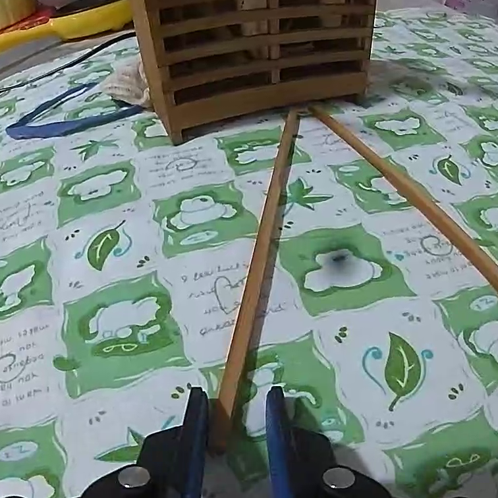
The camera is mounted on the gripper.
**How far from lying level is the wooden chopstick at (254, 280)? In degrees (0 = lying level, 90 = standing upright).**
0°.

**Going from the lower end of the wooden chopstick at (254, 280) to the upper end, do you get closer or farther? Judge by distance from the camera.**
Farther.

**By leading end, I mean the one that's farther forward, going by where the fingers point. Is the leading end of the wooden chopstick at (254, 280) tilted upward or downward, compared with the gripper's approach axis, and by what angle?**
39° upward.

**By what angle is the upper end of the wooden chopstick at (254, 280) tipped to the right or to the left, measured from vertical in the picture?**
13° to the right.

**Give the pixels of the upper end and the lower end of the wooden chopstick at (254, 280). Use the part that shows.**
(293, 109) and (214, 452)

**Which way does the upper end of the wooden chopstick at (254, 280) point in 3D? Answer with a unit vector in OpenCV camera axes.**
(0.19, -0.72, 0.67)

